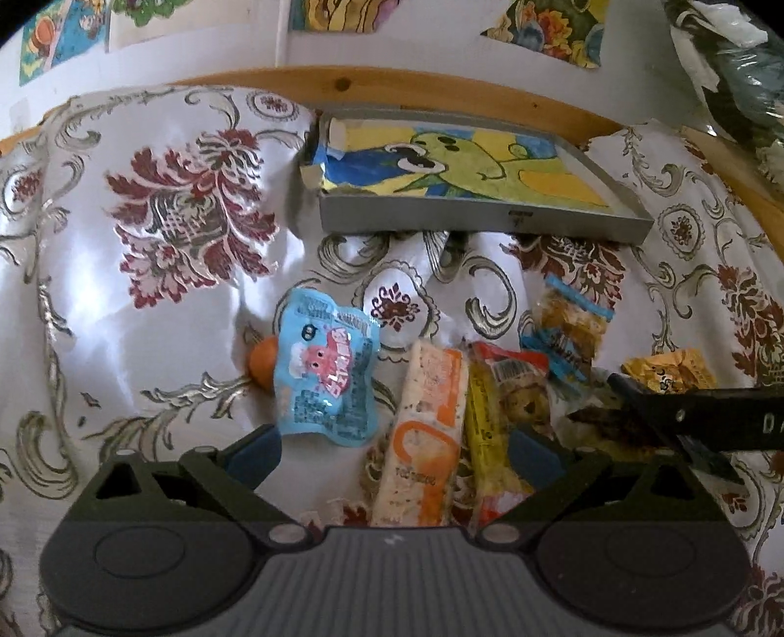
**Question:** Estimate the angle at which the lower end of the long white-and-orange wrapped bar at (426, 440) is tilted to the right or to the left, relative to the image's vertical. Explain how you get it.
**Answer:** Ends: lower (406, 534); upper (443, 345)
Result: to the left by 11°

